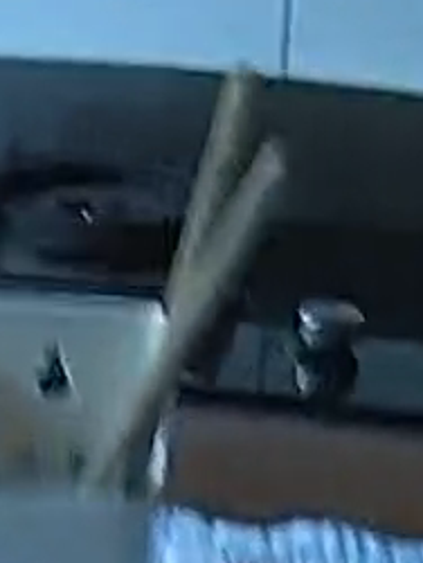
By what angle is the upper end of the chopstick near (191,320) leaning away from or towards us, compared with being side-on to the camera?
43° towards.
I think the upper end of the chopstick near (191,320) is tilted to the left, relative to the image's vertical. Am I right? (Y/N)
N
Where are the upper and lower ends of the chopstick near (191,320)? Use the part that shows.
(280,145) and (100,496)
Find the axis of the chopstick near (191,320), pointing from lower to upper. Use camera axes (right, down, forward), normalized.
[0.35, -0.68, -0.64]
